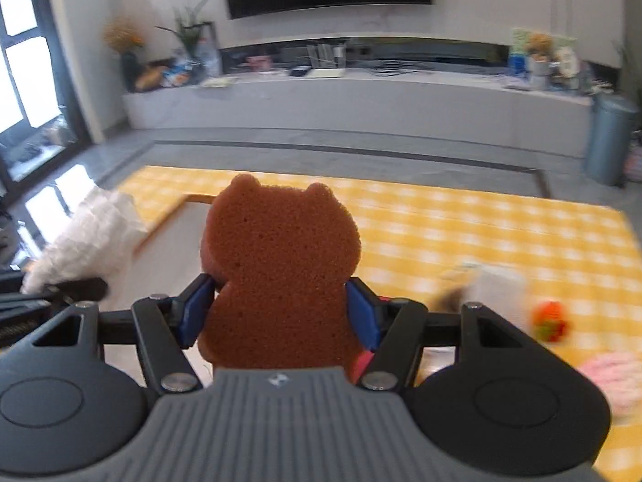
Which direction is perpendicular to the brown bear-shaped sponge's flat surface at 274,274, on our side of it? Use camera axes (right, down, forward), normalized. [0.21, -0.21, -0.96]
